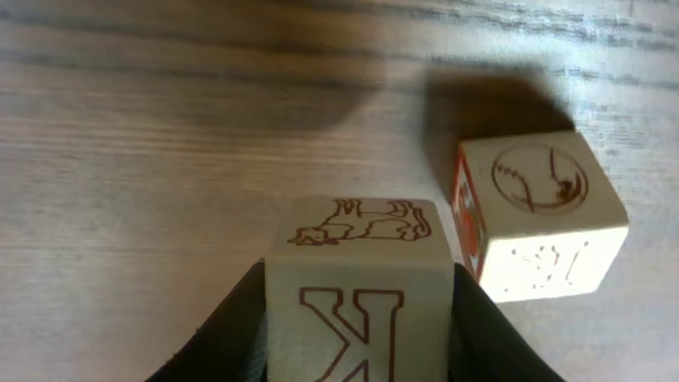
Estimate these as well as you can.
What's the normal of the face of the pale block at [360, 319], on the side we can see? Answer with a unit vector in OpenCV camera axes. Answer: (-0.05, 0.40, -0.91)
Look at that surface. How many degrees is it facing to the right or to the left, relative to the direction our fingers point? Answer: 1 degree left
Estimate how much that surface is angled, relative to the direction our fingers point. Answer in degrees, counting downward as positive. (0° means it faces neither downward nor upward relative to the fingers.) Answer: -10
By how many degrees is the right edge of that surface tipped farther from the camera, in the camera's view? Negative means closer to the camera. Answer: -1
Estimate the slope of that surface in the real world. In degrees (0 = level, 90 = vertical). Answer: 28 degrees
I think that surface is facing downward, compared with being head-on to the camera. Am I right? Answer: yes
